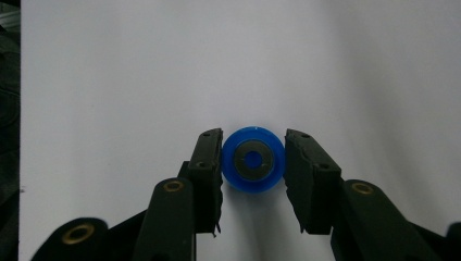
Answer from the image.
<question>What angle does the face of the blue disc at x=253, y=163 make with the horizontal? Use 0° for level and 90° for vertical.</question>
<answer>13°</answer>
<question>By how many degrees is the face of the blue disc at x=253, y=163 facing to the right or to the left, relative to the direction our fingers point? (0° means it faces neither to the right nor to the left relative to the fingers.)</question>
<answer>2° right</answer>
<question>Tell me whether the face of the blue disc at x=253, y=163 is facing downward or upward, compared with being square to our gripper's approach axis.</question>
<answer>up</answer>
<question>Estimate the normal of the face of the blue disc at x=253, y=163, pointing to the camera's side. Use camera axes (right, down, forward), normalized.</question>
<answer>(0.04, -0.11, -0.99)</answer>
